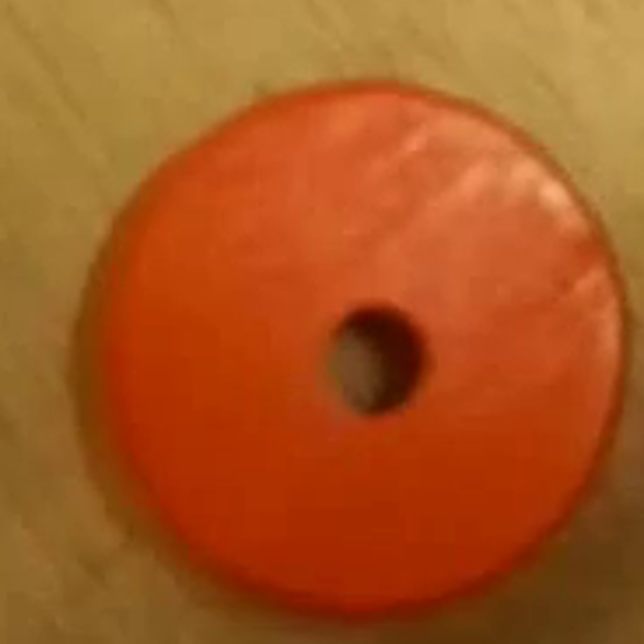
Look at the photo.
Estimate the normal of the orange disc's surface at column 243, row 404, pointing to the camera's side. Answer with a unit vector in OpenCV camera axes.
[0.08, -0.06, -1.00]

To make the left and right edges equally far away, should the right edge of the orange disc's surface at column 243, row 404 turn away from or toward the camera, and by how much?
turn it 3 degrees toward the camera

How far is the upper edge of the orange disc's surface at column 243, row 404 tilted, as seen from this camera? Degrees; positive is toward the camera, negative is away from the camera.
-1

